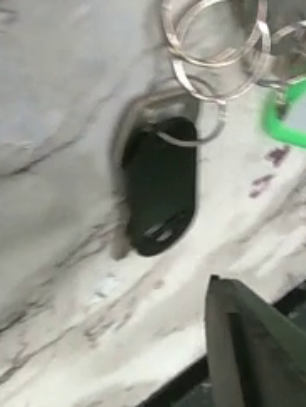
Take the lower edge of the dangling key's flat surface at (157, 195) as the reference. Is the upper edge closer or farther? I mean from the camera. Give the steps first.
Normal (right, down, forward): [0.59, 0.60, -0.55]
Result: Closer.
